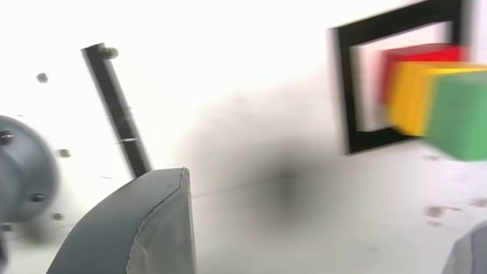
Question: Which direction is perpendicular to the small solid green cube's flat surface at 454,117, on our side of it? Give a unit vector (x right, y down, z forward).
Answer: (-0.99, 0.12, -0.10)

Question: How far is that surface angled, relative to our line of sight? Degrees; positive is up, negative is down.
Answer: -8

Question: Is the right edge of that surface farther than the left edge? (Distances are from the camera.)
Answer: no

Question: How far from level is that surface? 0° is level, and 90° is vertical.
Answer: 87°

